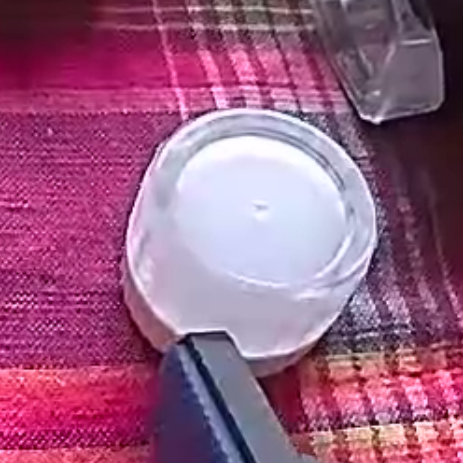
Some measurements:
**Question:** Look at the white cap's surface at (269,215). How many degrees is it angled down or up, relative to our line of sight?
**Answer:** 28 deg up

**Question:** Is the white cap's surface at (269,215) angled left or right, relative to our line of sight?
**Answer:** right

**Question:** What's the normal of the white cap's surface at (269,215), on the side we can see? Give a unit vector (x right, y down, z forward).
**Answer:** (0.38, -0.41, -0.83)

